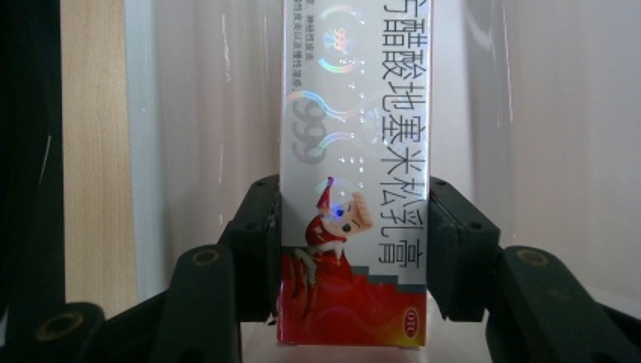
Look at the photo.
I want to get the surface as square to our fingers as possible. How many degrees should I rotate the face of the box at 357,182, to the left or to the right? Turn it 3 degrees to the right
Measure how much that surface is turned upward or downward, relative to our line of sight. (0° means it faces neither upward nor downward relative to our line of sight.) 0 degrees
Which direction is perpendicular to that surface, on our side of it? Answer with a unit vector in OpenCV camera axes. x=-0.05, y=-0.01, z=-1.00
